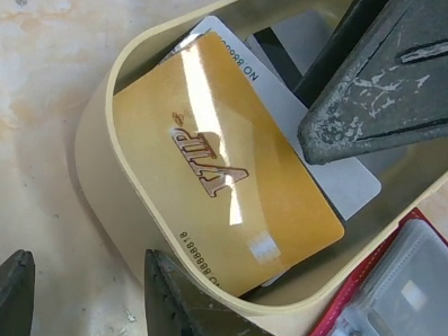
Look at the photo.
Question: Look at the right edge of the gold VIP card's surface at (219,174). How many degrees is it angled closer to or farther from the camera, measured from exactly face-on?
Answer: farther by 6 degrees

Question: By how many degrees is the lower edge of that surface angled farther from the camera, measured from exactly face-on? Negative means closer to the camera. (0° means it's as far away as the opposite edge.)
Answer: -3

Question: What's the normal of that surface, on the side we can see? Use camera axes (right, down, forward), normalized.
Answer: [0.11, -0.06, -0.99]

